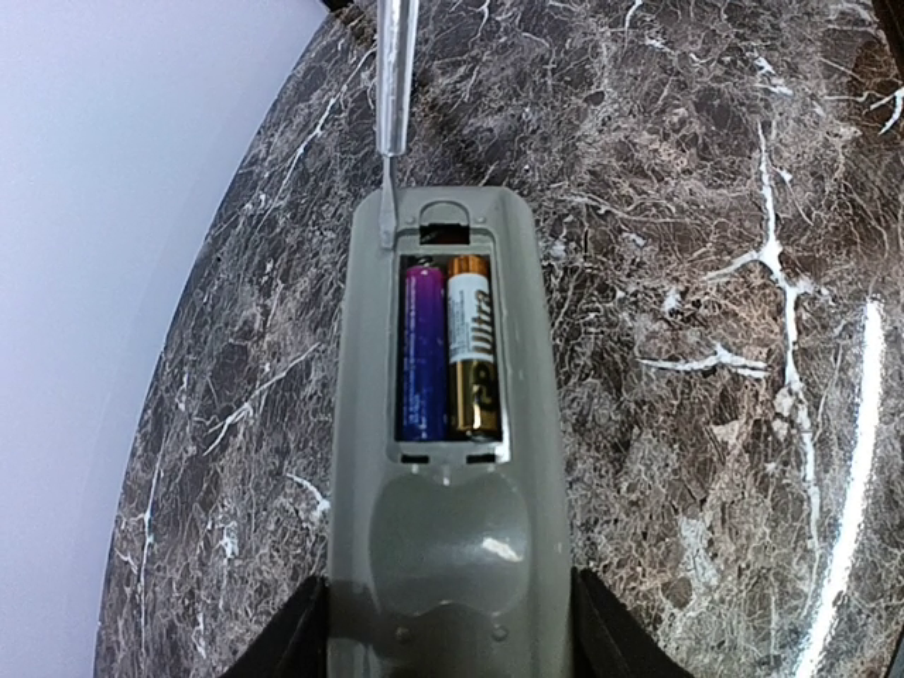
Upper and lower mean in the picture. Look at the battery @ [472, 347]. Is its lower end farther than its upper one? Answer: no
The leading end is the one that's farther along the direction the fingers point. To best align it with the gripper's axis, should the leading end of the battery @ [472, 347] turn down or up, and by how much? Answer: turn it 39 deg down
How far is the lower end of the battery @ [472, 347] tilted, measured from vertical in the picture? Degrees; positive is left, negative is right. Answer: -3
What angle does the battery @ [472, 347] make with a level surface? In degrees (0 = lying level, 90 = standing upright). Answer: 4 deg
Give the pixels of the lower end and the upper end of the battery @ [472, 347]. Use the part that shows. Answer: [477, 439] and [466, 256]
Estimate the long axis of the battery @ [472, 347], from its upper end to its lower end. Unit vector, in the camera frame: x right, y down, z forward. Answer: [0.04, 0.89, -0.45]
